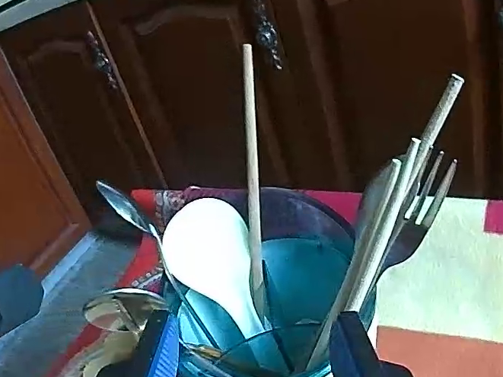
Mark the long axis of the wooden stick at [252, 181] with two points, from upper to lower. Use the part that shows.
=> [247, 43] and [258, 319]
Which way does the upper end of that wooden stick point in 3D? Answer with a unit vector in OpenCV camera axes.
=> x=-0.04, y=-0.99, z=-0.09
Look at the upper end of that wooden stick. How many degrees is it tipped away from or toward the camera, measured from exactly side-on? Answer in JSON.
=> {"direction": "toward", "degrees": 5}
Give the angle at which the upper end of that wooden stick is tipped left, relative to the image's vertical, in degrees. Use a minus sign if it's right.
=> 2
